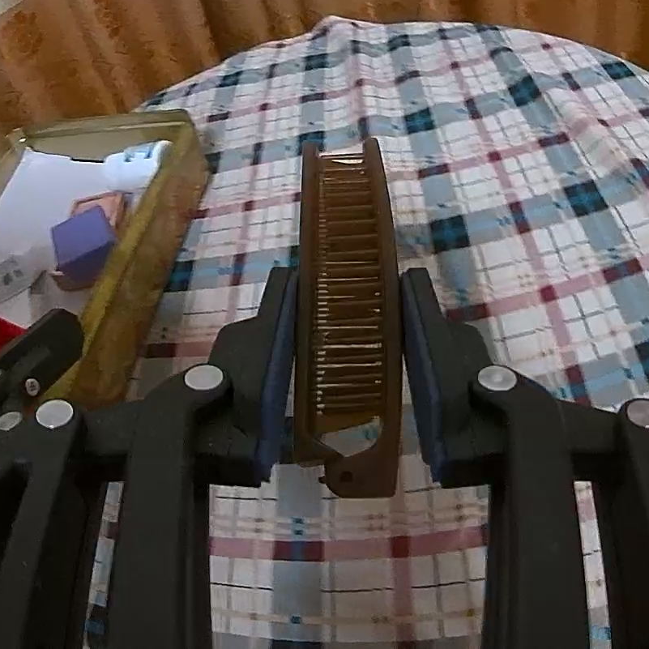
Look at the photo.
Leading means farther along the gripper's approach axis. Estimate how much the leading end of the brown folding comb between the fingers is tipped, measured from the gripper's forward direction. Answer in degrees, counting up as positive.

35

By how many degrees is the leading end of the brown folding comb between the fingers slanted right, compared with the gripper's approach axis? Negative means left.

0

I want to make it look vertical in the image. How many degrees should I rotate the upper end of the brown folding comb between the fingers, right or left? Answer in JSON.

{"turn": "none", "degrees": 0}

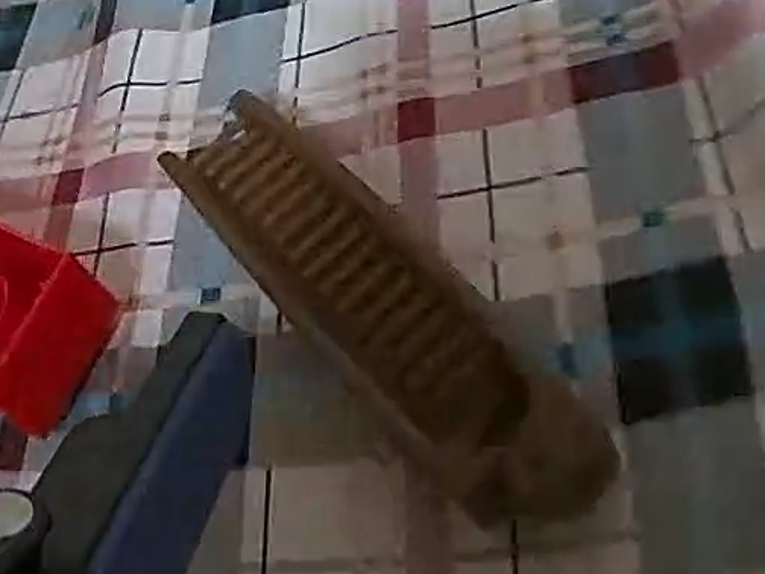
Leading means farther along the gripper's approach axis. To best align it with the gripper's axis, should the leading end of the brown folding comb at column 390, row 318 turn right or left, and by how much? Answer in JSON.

{"turn": "right", "degrees": 43}

